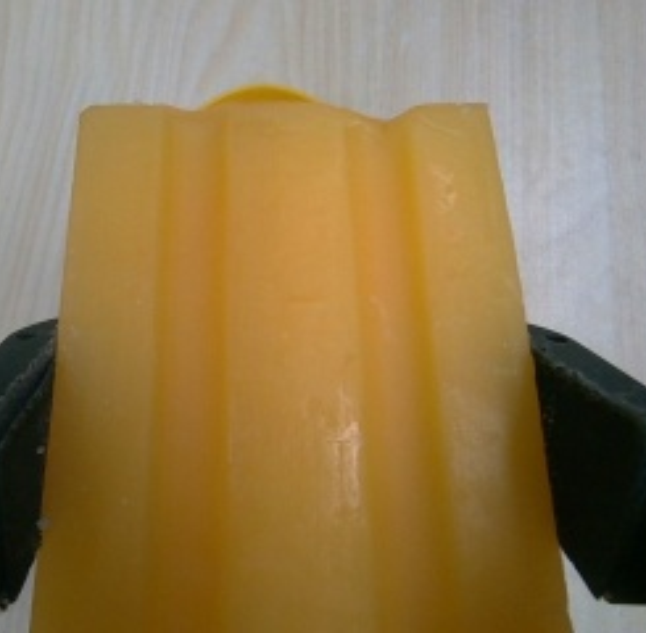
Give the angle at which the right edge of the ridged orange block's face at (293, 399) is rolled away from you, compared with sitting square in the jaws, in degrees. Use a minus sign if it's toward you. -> -1
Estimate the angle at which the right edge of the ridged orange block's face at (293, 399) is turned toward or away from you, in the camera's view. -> 5° away
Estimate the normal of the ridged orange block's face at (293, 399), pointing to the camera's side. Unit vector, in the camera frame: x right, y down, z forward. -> x=0.13, y=-0.25, z=-0.96
